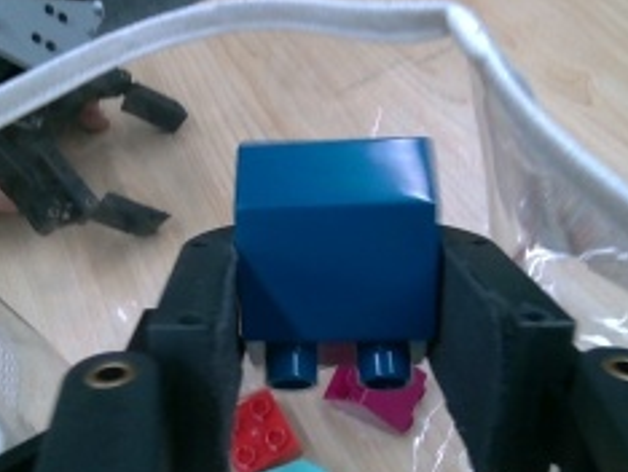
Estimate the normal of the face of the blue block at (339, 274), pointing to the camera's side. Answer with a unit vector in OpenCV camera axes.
(0.01, 0.17, -0.99)
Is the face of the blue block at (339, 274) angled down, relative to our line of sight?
Yes.
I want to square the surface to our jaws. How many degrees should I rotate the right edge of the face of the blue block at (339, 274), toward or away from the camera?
Turn it 2 degrees away from the camera.
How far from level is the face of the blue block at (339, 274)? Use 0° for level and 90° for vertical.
41 degrees.
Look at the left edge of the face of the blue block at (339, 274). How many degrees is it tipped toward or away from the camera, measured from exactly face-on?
3 degrees toward.
